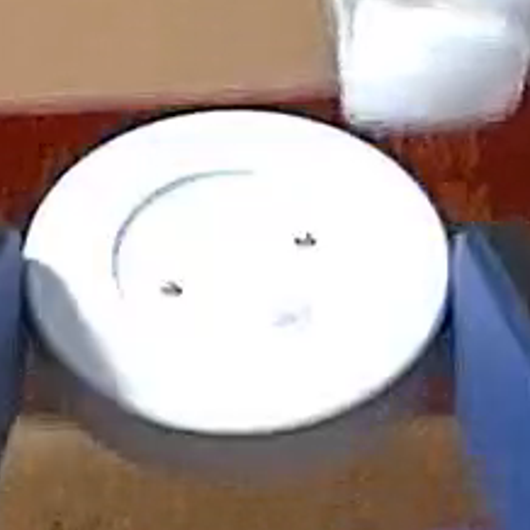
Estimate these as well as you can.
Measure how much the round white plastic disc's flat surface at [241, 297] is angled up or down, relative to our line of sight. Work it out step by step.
Normal (right, down, forward): [-0.01, -0.70, -0.72]
Result: Up by 43°.
